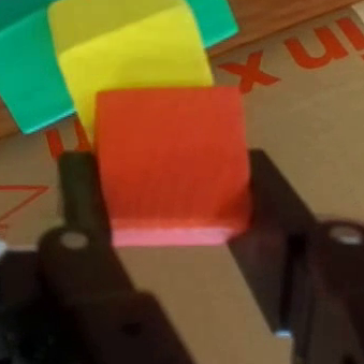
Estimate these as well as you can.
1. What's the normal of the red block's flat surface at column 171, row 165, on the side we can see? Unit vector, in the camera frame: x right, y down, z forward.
(0.09, -0.31, -0.95)
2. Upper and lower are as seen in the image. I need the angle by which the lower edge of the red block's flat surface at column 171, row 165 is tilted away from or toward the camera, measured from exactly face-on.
toward by 19°
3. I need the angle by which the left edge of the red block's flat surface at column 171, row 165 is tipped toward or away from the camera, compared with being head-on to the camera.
toward by 5°
